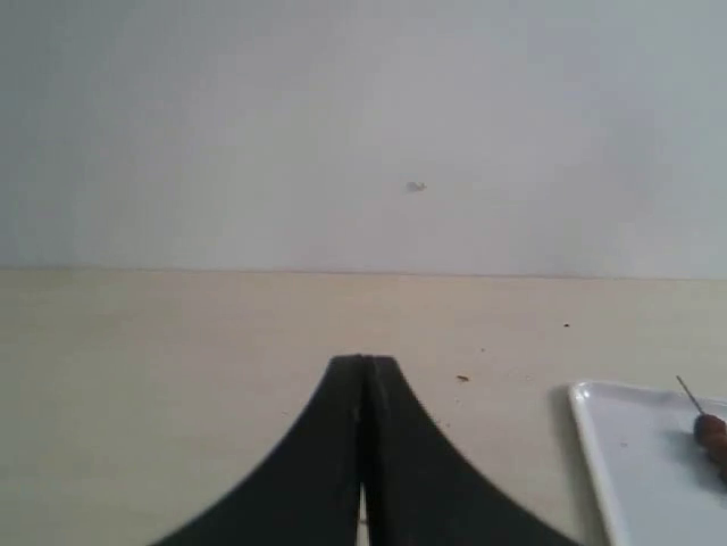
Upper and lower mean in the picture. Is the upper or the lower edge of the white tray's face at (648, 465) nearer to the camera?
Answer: the lower edge
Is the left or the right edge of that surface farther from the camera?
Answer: the right edge
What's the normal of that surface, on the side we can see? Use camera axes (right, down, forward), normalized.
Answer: (0.07, -0.86, -0.50)
